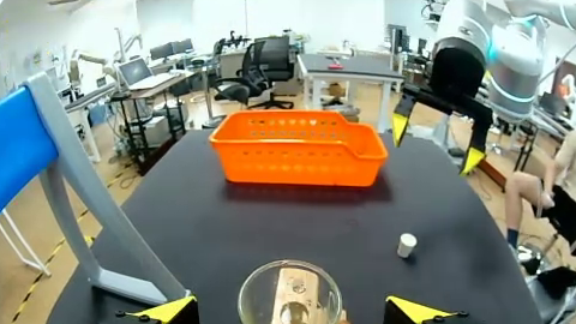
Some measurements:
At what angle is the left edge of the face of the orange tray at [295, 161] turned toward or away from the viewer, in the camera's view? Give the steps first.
Normal (right, down, forward): x=-0.10, y=0.62, z=-0.78
Result: 5° away
